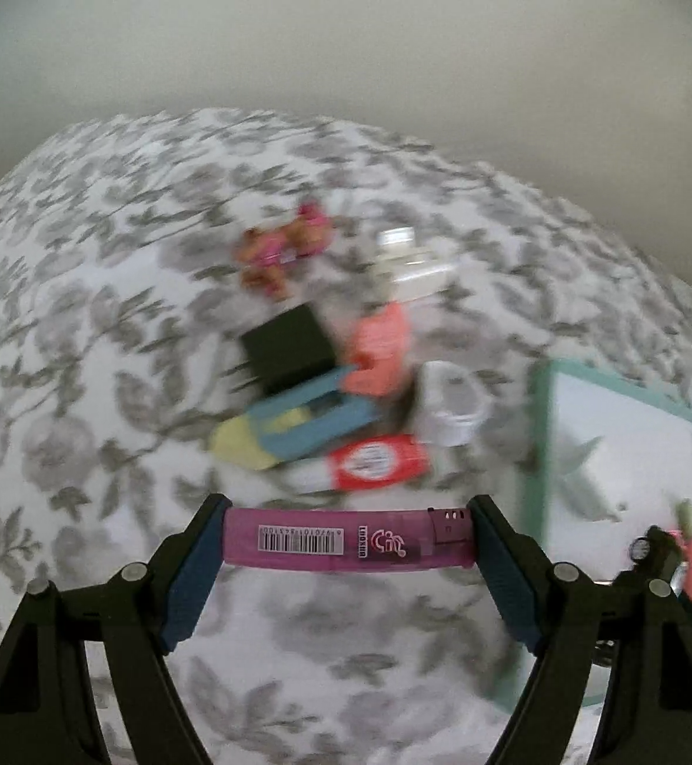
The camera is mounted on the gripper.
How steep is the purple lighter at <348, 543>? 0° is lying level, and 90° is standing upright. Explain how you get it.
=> Ends: right <475, 533>; left <220, 540>
Axis, left to right (right, down, forward): x=1.00, y=-0.03, z=0.00
Up: x=0.08, y=-0.42, z=-0.90
Result: 5 degrees
